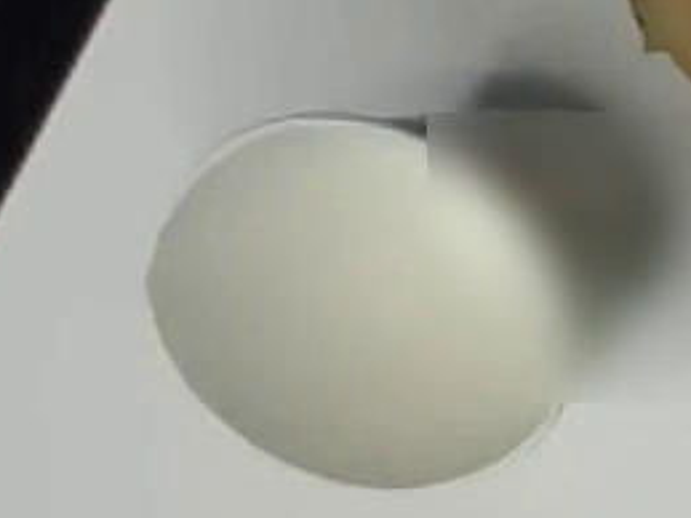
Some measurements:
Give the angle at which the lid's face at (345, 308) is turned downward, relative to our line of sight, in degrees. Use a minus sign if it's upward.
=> 15
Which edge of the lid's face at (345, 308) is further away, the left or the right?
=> Left.
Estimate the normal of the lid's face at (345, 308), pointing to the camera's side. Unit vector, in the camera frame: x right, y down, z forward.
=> (-0.42, 0.22, -0.88)
